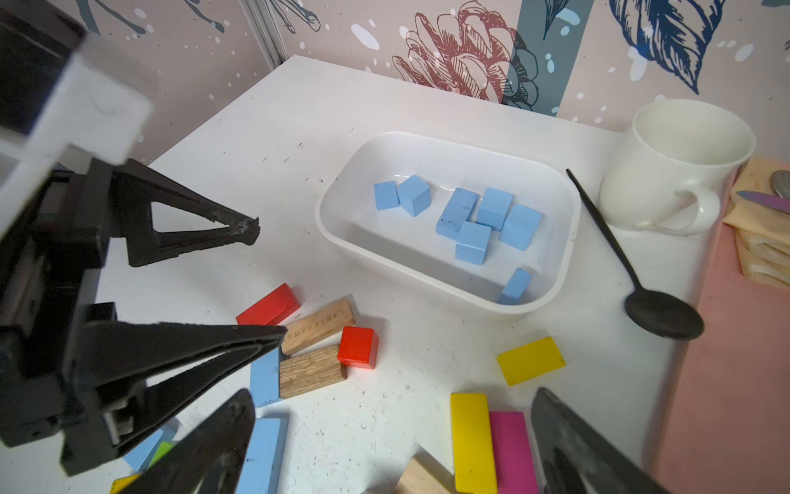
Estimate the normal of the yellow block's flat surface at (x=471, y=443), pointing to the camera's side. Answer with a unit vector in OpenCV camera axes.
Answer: (-0.14, -0.54, -0.83)
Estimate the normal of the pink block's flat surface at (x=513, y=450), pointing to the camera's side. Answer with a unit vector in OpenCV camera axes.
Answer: (-0.12, -0.55, -0.83)
